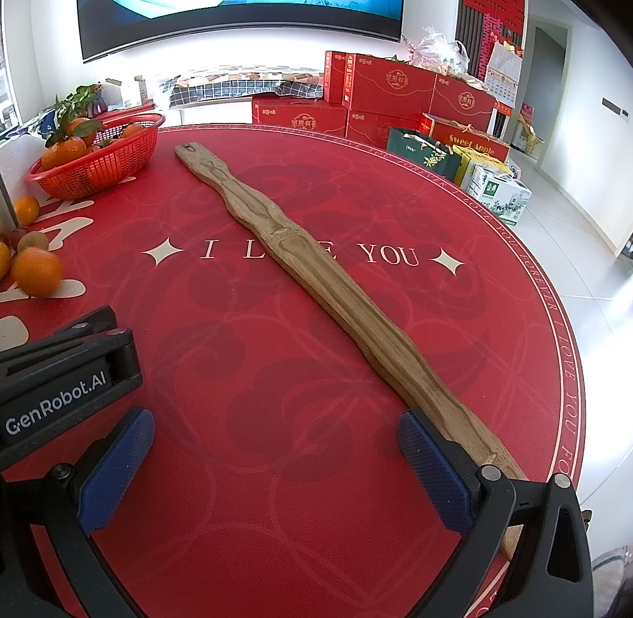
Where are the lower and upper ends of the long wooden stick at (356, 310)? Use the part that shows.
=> (509, 494) and (176, 147)
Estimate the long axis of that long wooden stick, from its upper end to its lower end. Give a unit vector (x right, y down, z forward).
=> (0.60, 0.66, -0.45)
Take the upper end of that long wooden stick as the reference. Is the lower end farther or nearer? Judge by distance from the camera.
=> Nearer.
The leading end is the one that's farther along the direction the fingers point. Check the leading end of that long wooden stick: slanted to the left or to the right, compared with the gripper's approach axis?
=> Left.
